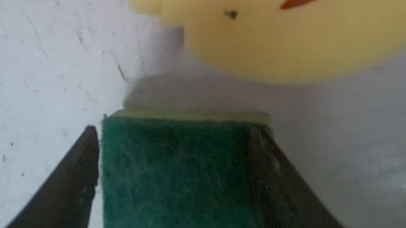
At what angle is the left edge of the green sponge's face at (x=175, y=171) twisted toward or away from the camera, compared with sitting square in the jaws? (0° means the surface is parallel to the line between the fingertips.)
10° away from the camera
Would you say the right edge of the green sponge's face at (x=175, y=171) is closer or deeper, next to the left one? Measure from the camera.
Closer
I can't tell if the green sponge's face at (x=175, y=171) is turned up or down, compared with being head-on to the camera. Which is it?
Down
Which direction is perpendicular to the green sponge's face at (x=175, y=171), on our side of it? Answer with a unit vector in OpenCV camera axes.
[-0.07, 0.27, -0.96]
